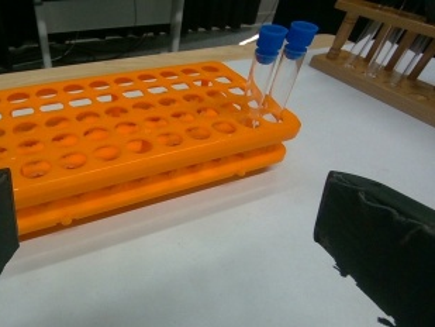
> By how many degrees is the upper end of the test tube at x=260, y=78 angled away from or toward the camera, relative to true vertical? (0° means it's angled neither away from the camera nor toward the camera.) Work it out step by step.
Ends: upper x=272, y=24; lower x=249, y=126
Axis, lower to upper (right, down, forward): [0.09, -0.65, -0.76]
Up: [0.21, -0.75, -0.63]
Result: 11 deg toward the camera.
